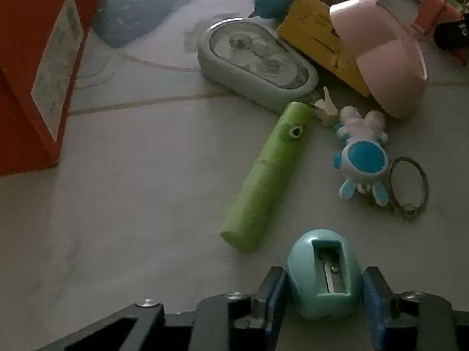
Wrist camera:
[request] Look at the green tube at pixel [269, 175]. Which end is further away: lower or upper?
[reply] Upper
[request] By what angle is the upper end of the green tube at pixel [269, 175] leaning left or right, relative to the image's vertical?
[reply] Right by 25°
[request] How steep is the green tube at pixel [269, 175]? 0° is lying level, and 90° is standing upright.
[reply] 1°
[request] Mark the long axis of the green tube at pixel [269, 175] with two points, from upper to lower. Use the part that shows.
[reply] [304, 102] and [235, 249]
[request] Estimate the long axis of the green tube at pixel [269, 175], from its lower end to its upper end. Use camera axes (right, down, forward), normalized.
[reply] x=0.42, y=-0.80, z=0.43
